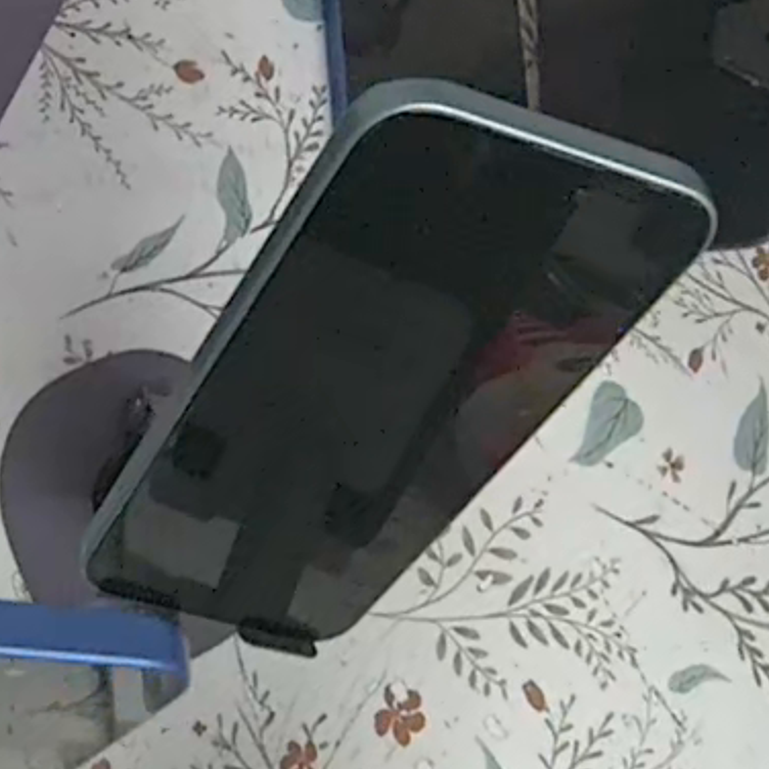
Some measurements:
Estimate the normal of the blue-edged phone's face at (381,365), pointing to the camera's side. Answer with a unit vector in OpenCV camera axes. (0.13, 0.75, -0.64)
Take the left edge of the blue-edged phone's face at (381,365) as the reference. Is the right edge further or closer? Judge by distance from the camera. further
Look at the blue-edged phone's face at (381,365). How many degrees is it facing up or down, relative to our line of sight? 49° down
